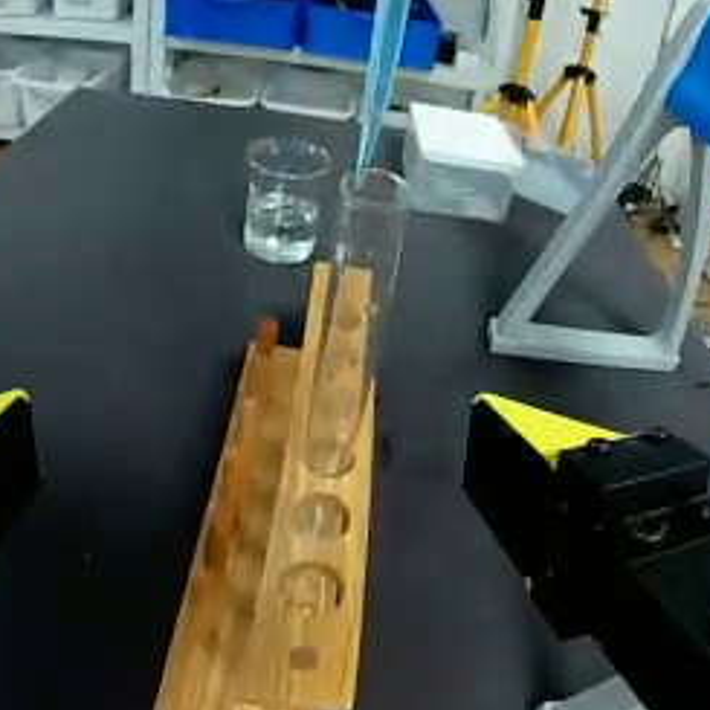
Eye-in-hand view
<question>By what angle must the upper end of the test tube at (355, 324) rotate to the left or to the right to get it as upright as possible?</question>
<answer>Turn it right by 3°</answer>
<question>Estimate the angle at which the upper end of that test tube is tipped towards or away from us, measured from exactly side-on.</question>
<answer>Towards by 43°</answer>
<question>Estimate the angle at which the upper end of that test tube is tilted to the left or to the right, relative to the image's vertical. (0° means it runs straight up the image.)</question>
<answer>Right by 10°</answer>
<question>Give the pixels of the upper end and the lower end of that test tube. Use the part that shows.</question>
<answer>(379, 169) and (326, 477)</answer>
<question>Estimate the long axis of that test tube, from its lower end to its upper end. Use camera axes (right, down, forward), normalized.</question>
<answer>[0.13, -0.73, -0.67]</answer>
